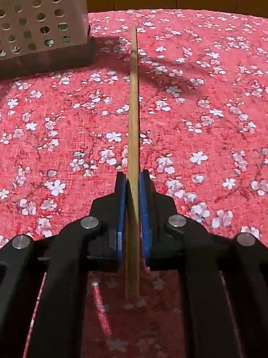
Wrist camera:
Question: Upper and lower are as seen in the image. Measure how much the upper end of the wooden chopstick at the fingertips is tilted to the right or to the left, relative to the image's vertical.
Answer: 0°.

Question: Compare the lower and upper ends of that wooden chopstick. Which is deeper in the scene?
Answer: The upper end.

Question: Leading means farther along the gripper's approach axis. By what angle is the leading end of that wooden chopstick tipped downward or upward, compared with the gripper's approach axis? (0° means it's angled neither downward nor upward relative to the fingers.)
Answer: 35° upward.

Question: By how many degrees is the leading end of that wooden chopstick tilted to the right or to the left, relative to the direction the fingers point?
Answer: 0°.

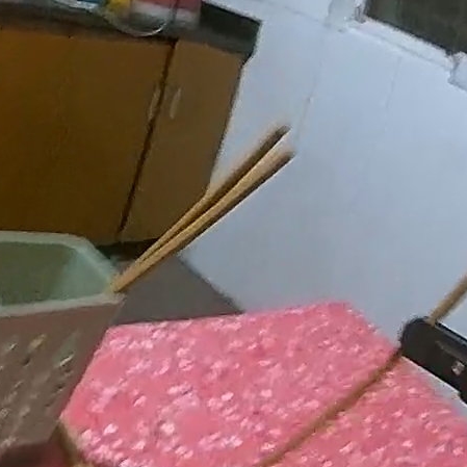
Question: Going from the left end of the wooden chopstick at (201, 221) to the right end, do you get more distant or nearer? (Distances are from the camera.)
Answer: Nearer.

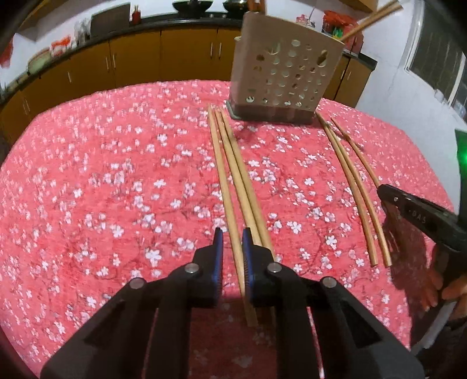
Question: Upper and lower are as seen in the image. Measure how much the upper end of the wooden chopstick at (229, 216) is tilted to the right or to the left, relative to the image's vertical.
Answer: 11° to the left.

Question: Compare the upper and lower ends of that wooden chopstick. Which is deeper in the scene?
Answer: The upper end.

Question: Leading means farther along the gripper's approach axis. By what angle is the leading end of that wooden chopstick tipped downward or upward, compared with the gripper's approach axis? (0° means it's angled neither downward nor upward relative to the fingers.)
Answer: 40° upward.

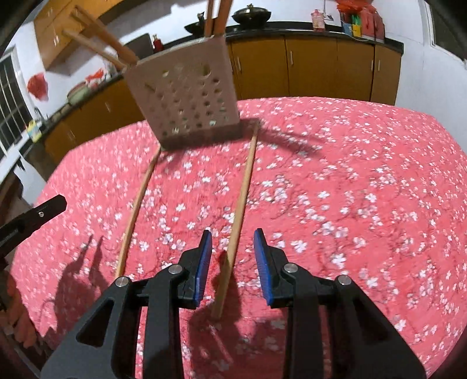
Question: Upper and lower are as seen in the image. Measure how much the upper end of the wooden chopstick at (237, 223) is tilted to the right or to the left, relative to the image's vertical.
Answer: 12° to the right.

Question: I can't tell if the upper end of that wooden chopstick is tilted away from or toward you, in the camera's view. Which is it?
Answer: Away from me.

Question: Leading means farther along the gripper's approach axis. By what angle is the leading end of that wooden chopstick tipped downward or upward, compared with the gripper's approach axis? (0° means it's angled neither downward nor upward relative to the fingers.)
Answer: 38° upward.

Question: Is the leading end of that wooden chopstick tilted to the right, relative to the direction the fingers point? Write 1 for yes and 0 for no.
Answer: 1

